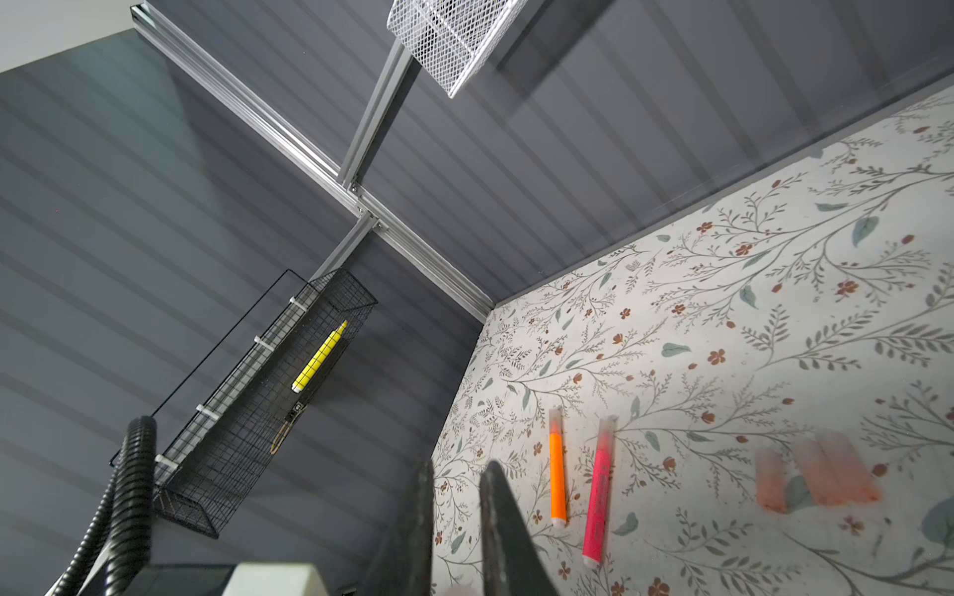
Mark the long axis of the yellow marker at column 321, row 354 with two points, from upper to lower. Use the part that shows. column 346, row 320 and column 294, row 391
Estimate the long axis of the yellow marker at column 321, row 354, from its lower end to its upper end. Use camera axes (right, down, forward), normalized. (0.38, -0.72, 0.59)
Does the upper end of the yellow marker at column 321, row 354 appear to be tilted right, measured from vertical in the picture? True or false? True
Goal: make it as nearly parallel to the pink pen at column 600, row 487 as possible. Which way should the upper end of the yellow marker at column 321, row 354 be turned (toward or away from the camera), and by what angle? Turn it away from the camera by 1°
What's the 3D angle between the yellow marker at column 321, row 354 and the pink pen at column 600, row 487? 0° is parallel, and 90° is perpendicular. 3°
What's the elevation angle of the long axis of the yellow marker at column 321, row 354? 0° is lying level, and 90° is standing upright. 2°
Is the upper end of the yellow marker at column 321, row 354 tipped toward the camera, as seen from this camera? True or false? False
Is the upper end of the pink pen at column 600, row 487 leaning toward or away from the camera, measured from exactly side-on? Away from the camera
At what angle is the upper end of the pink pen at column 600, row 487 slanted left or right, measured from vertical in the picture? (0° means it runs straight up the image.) Right by 6°
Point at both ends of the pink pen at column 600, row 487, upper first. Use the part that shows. column 608, row 416 and column 591, row 569
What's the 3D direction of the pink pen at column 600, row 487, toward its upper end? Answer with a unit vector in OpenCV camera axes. (0.34, -0.74, 0.58)
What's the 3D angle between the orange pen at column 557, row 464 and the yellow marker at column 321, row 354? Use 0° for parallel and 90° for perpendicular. 19°
